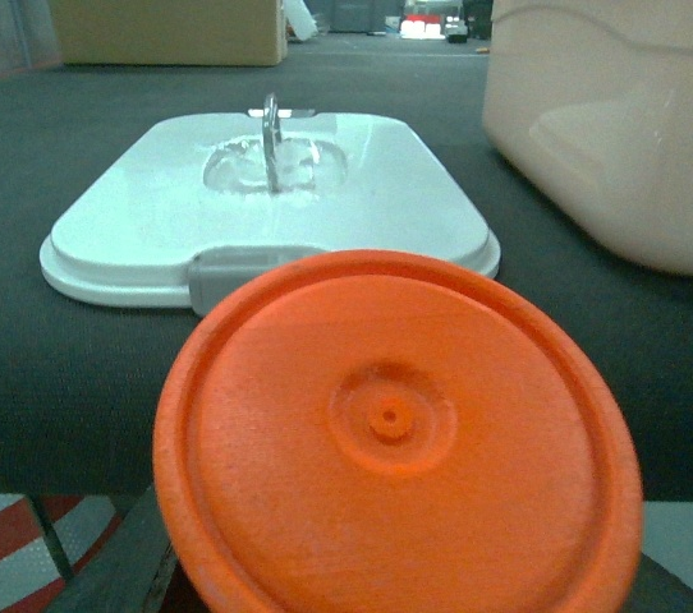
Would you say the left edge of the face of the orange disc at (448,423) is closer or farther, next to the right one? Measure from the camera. Closer.
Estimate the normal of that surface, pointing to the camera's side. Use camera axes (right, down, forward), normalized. x=0.13, y=-0.32, z=-0.94
